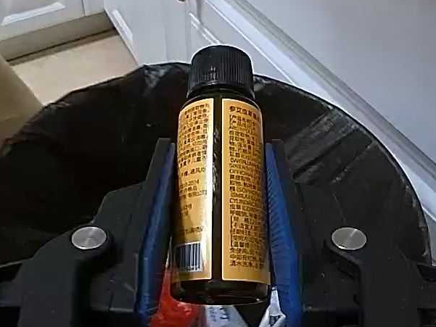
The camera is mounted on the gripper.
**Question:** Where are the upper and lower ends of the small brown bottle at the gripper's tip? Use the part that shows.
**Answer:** <219, 45> and <222, 304>

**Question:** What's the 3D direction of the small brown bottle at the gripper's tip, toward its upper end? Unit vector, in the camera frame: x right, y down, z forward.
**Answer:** [0.00, -0.89, 0.45]

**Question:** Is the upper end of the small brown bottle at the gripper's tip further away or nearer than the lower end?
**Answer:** Further away.

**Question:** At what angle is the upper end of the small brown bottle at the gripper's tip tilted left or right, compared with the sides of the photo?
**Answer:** 0 degrees.

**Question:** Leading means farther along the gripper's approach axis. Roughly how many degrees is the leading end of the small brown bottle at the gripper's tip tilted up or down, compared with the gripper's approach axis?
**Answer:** Up by 33 degrees.

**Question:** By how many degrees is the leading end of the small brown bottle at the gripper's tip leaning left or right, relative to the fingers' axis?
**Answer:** Left by 1 degree.

